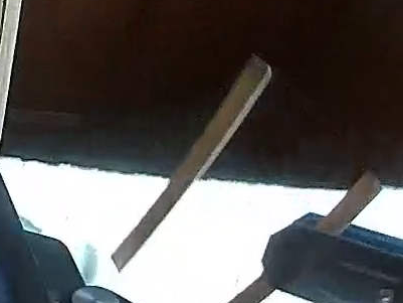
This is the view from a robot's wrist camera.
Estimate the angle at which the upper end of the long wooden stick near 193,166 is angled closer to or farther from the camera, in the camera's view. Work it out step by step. Ends: upper 265,62; lower 114,265
Axis, lower to upper (right, down, forward): (0.60, -0.78, -0.18)
Result: closer by 12°
